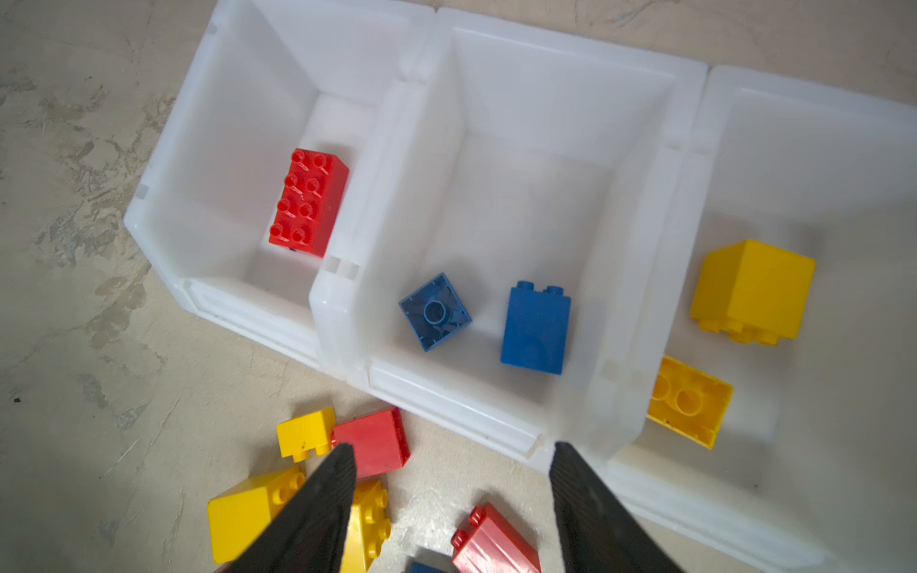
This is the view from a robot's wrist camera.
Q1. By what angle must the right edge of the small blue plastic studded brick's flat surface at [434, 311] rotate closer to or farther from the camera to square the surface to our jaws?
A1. 0°.

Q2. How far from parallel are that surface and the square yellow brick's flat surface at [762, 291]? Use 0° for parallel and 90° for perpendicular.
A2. 9°.

